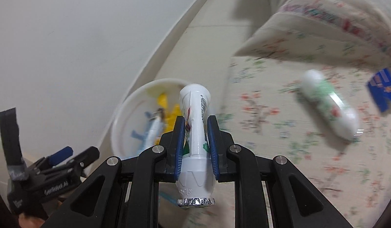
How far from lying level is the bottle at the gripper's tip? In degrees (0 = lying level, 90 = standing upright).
13°
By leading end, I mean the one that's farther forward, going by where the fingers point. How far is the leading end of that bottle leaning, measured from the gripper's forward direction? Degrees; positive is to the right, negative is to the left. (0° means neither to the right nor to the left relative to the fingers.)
-2
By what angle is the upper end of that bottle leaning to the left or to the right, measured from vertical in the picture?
left by 2°
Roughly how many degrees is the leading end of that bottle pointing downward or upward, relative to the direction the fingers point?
up by 23°
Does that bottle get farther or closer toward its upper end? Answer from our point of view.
farther
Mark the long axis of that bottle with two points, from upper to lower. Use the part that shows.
(194,84) and (198,206)
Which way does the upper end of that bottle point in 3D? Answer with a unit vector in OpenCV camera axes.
[-0.02, -0.76, 0.64]
